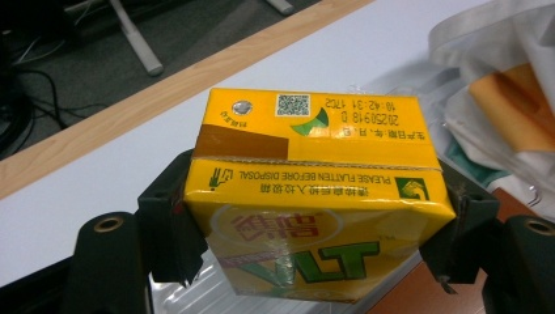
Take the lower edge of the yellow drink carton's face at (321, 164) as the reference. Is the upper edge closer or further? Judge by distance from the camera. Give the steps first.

Normal (right, down, forward): x=-0.01, y=-0.51, z=-0.86
Result: Further

